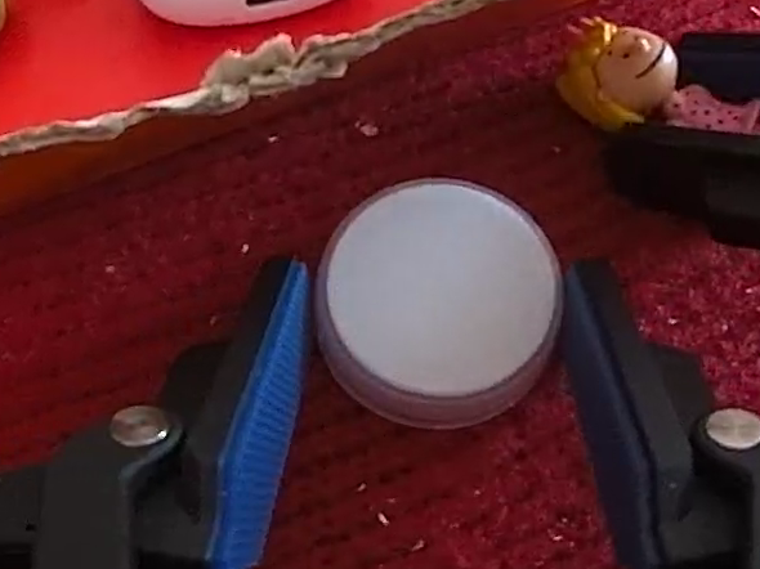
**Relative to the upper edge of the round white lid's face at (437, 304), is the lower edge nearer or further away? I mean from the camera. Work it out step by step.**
Normal (right, down, forward): x=0.01, y=-0.36, z=-0.93
Result: Nearer.

